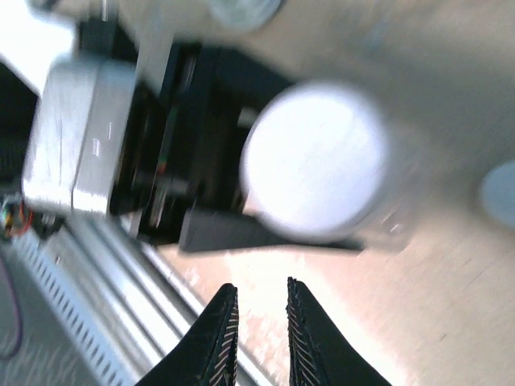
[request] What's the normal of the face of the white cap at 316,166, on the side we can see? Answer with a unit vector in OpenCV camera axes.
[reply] [-0.42, -0.02, -0.91]
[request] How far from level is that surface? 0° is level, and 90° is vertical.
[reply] 3°
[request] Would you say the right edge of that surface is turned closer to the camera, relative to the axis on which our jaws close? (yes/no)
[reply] Yes
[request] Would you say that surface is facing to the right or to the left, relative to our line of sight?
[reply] Left
